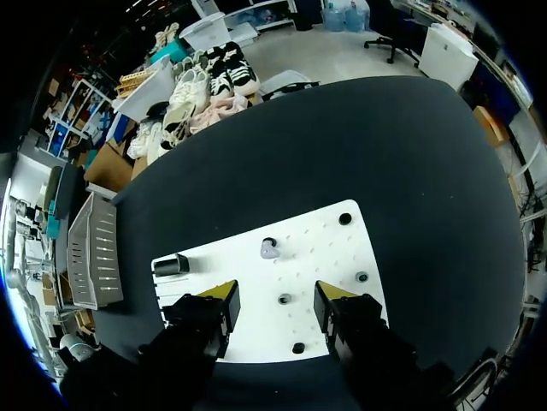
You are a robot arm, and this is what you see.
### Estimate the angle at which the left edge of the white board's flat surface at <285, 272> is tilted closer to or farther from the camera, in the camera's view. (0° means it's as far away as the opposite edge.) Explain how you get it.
Normal (right, down, forward): (-0.25, -0.25, -0.94)
Result: 11° farther

